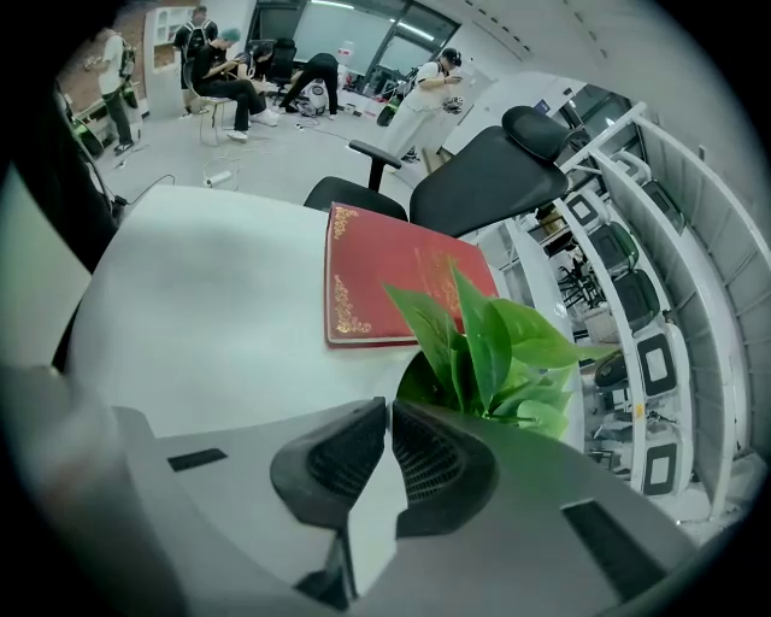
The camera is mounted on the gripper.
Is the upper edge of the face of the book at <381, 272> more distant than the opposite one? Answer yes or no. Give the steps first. Normal (right, down, forward): (0.41, -0.39, -0.82)
Result: Yes
